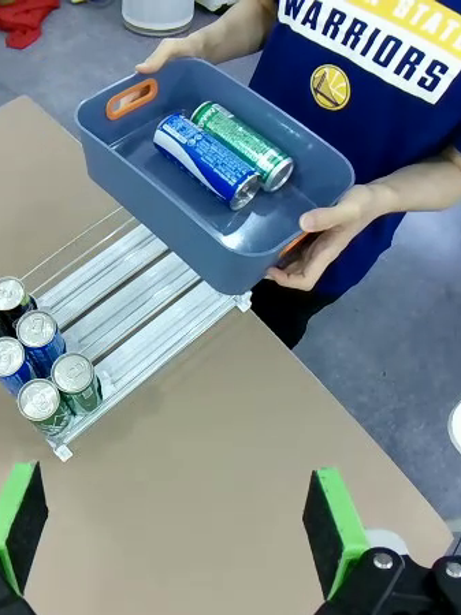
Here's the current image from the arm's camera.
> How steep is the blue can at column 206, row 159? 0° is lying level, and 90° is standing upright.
2 degrees
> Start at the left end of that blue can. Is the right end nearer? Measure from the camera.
yes
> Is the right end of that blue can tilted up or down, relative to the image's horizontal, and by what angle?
38 degrees down
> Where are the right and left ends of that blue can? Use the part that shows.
column 253, row 197 and column 159, row 123
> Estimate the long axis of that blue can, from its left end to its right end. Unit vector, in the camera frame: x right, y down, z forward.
x=0.70, y=0.67, z=-0.23
